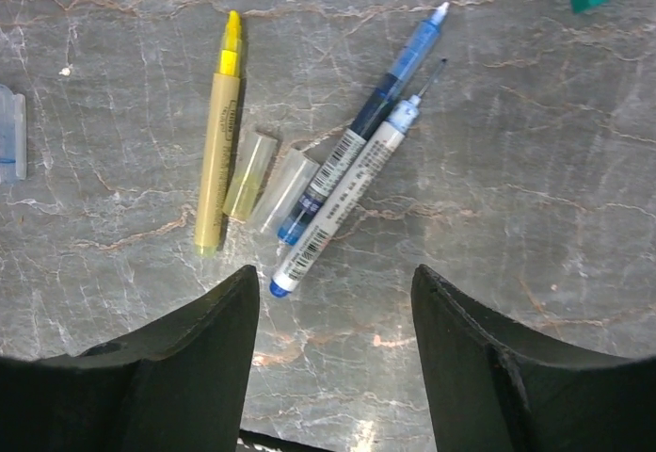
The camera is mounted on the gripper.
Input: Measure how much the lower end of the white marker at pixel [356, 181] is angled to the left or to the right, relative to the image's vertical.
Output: 36° left
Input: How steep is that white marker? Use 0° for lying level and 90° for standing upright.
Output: 1°
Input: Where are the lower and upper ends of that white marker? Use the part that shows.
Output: [273, 295] and [444, 58]
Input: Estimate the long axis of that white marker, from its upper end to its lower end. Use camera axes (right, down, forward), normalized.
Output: [-0.57, 0.79, 0.20]
